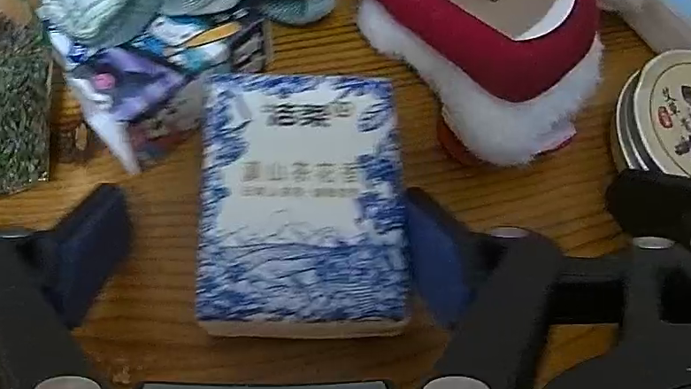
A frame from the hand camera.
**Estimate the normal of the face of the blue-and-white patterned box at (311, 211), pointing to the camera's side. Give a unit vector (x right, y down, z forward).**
x=0.09, y=-0.38, z=-0.92

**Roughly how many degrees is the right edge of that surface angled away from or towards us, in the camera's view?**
3° away from us

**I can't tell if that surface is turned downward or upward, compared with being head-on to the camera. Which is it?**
upward

